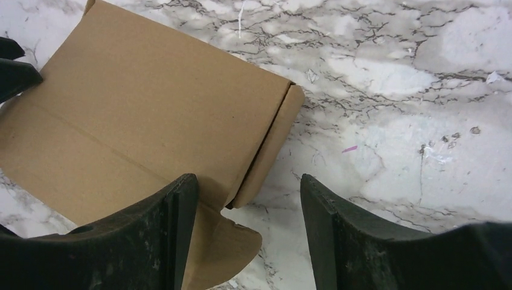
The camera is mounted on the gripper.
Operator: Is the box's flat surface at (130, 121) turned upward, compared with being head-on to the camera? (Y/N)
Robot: Y
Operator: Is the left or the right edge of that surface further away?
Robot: the left edge
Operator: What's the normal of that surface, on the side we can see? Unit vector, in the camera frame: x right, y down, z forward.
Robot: (-0.12, -0.25, -0.96)
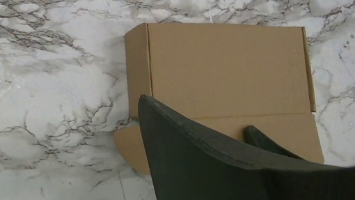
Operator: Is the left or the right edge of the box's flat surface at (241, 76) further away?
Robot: the right edge
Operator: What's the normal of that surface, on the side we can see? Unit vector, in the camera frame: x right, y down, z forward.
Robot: (0.49, -0.03, -0.87)
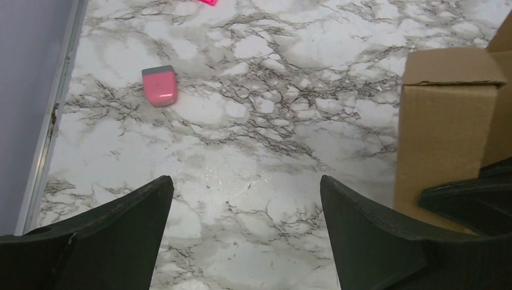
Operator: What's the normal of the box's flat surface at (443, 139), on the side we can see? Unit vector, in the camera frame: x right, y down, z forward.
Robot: (-0.48, 0.48, -0.73)
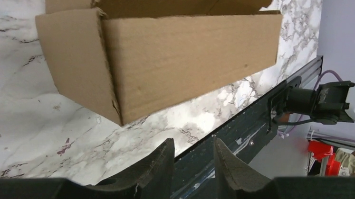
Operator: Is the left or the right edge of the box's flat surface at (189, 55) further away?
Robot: the right edge
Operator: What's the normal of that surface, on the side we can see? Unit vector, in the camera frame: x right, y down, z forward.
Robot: (0.69, 0.22, -0.69)
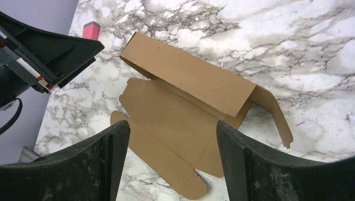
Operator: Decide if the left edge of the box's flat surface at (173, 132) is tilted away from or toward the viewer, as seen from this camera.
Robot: away from the viewer
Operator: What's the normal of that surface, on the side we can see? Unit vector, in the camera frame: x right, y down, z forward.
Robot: (-0.47, -0.20, -0.86)
